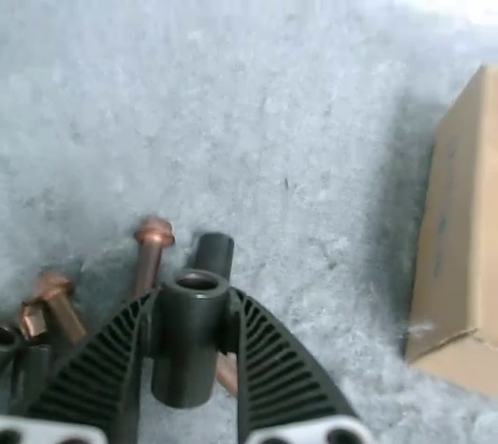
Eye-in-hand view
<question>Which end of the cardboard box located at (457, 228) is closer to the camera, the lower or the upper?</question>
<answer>Lower</answer>
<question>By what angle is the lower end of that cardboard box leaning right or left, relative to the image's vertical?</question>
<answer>Left by 4°</answer>
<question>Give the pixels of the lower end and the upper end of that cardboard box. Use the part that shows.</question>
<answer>(445, 385) and (468, 68)</answer>
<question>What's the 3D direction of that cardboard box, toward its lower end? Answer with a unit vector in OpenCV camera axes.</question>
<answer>(-0.31, 0.79, -0.54)</answer>
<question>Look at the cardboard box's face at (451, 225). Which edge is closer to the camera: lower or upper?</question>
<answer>Lower</answer>
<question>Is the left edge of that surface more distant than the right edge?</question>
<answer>Yes</answer>
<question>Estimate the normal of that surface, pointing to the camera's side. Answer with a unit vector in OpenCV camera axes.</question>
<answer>(-0.94, -0.34, 0.06)</answer>
